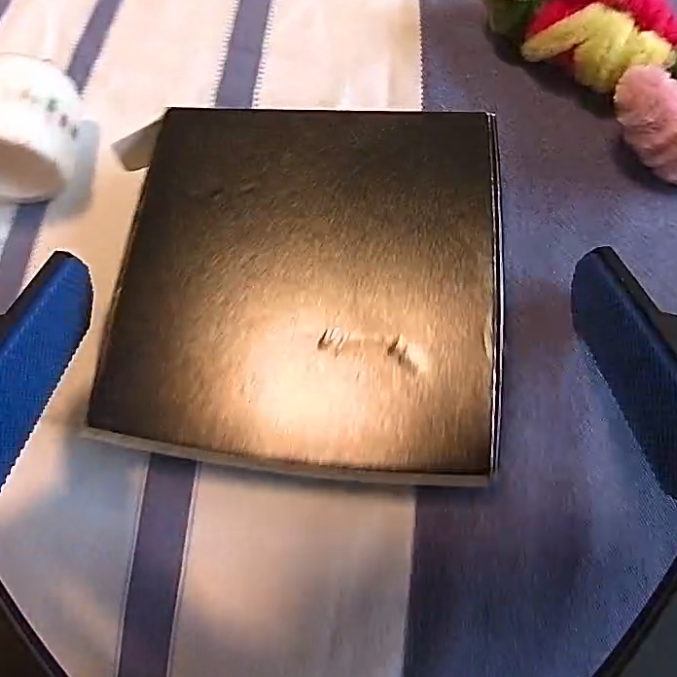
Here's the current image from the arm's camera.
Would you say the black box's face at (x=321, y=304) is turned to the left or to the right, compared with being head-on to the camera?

Left

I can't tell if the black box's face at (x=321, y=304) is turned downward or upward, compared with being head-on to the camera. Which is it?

Up

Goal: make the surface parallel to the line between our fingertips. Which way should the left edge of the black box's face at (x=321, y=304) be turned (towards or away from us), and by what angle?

Turn it towards us by 8 degrees

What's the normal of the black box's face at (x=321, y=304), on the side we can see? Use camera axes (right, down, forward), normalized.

(-0.11, -0.22, -0.97)

